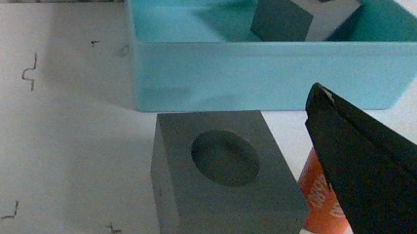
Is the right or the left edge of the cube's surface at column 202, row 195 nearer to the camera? left
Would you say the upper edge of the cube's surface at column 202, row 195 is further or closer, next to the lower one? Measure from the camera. further
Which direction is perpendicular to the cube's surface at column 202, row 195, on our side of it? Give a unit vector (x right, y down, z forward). (0.18, -0.68, -0.72)
